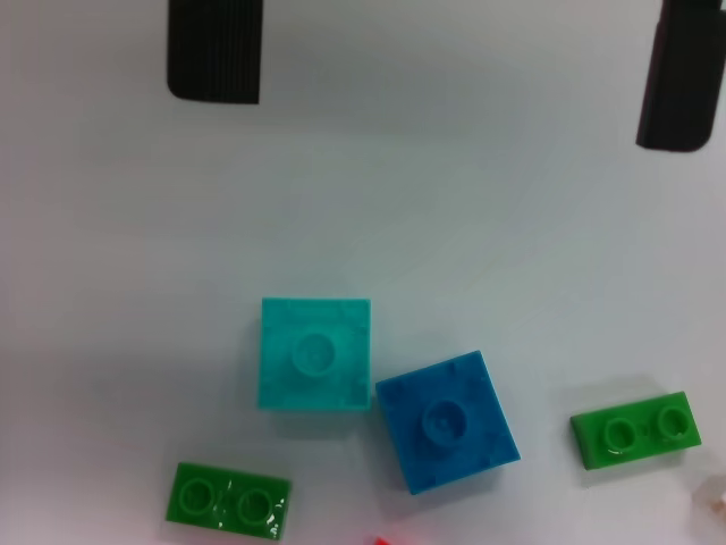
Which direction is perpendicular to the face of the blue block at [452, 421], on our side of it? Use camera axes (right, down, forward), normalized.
[0.01, -0.28, -0.96]
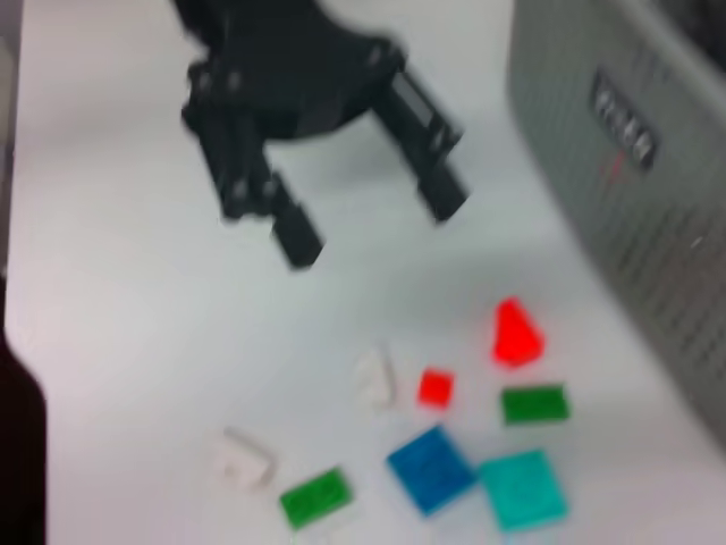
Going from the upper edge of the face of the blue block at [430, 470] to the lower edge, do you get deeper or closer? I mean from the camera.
Closer
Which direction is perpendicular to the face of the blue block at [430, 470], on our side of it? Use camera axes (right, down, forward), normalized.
[-0.10, -0.53, -0.84]
